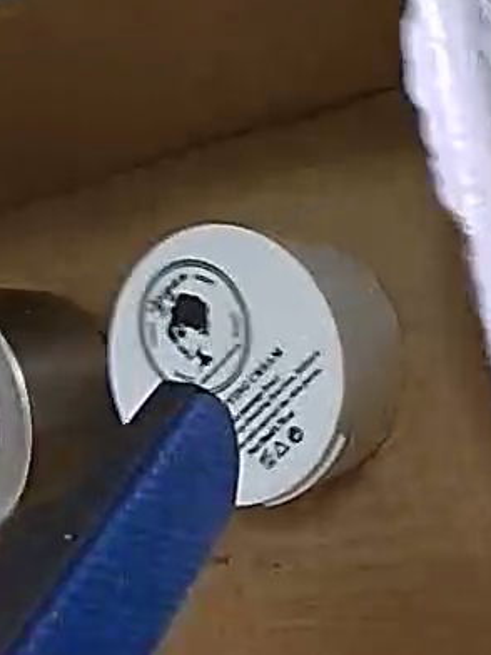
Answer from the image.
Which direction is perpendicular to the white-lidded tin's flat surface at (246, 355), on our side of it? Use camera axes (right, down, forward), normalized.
x=-0.45, y=0.03, z=-0.89
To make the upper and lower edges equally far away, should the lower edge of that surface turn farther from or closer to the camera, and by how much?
turn it 4 deg closer to the camera
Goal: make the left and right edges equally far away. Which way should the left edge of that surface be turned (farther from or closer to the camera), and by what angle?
turn it 26 deg closer to the camera
